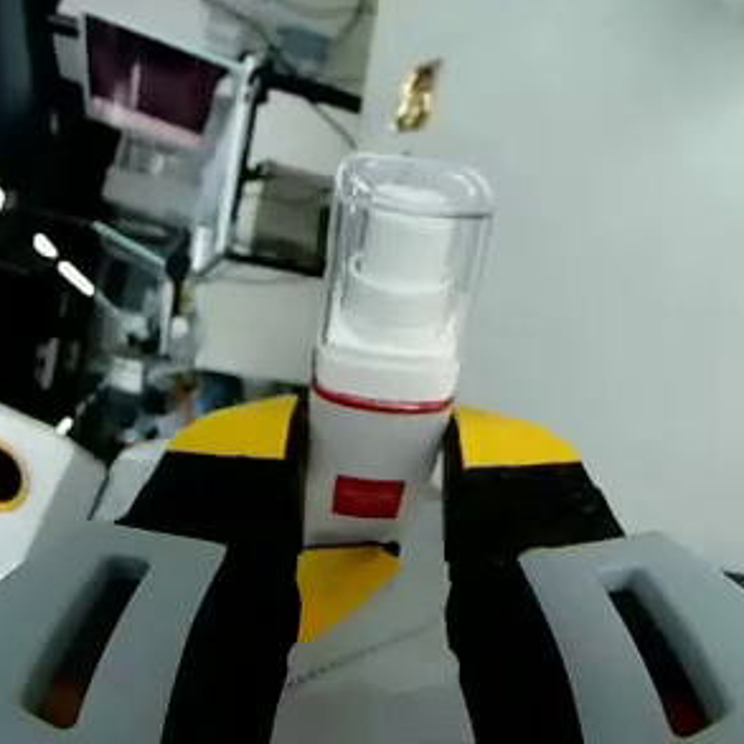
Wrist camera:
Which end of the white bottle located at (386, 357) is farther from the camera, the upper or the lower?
the lower end
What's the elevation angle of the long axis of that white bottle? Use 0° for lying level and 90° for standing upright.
10 degrees
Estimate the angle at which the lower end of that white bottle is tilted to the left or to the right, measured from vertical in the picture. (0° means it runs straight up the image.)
10 degrees to the left
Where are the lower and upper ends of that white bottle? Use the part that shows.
(351, 552) and (418, 158)
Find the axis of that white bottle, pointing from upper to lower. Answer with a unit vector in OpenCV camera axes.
(-0.13, 0.85, 0.51)
